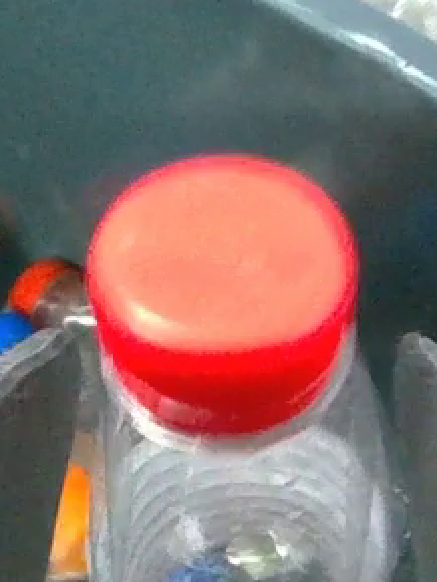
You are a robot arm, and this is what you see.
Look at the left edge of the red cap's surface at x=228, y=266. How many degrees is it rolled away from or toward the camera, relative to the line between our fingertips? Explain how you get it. Normal (right, down, forward): x=-0.04, y=-0.51, z=-0.86
Line between the fingertips: x=1.00, y=0.01, z=-0.06
Result: toward the camera by 1°
